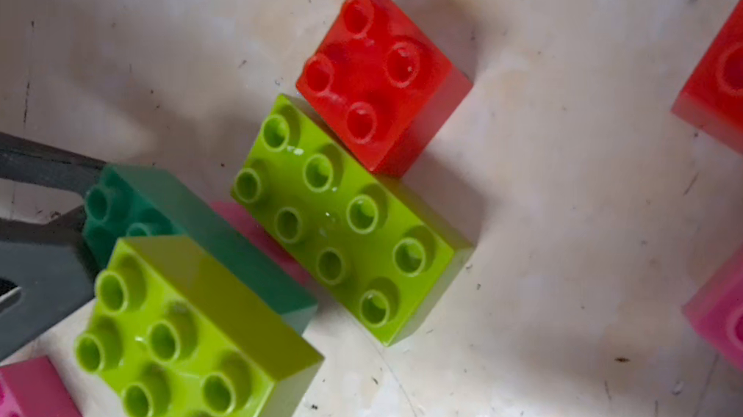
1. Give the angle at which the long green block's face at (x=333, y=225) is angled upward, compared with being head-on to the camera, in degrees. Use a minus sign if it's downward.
1
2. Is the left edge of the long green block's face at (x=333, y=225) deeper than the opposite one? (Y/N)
Y
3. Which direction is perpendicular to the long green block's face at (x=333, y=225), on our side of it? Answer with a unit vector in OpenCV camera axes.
(-0.44, -0.05, -0.90)
